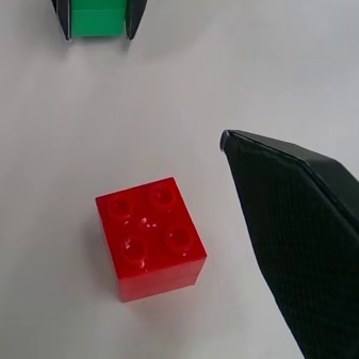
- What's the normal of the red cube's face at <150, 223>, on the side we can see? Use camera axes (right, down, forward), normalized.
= [0.06, -0.43, -0.90]
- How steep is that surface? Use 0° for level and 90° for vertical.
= 2°.
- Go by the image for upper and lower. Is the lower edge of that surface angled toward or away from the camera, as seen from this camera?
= Toward.
